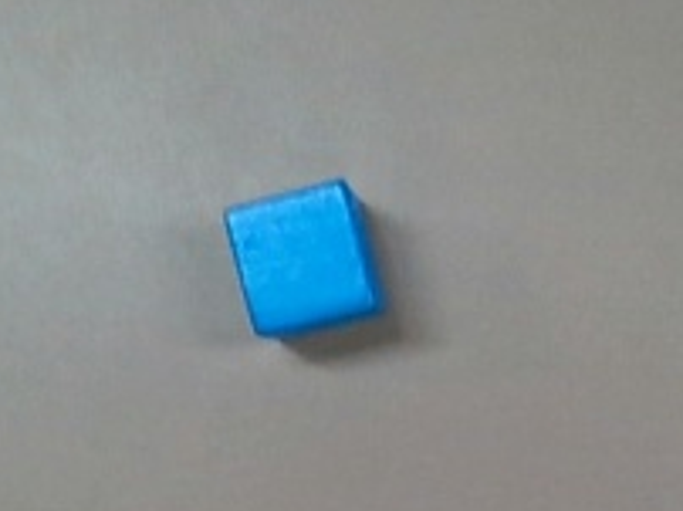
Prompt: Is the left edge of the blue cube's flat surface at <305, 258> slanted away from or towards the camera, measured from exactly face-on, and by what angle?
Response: away by 10 degrees

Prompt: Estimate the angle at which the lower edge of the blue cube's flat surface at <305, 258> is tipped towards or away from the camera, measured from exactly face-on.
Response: away by 3 degrees

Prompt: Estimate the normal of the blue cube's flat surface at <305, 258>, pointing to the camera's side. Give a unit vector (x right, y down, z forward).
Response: (-0.14, 0.04, -0.99)

